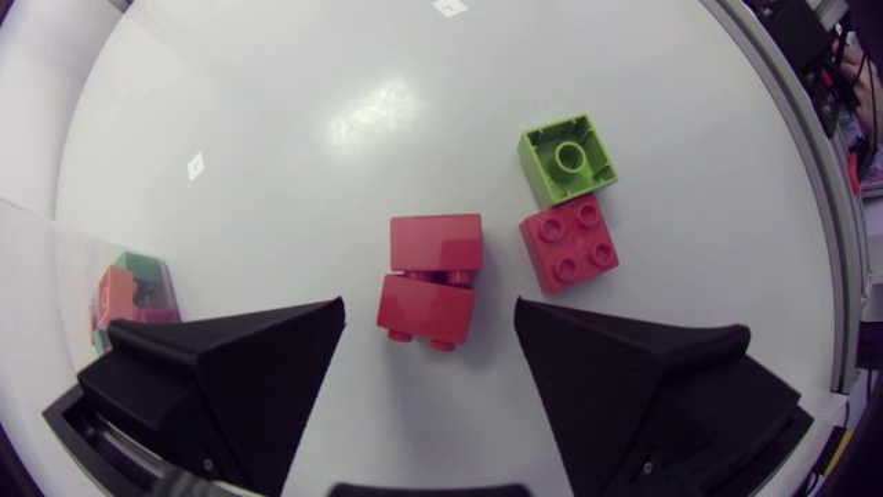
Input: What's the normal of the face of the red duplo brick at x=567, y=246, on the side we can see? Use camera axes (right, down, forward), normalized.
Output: (-0.10, -0.05, -0.99)
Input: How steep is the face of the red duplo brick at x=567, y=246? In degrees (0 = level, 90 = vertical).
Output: 1°
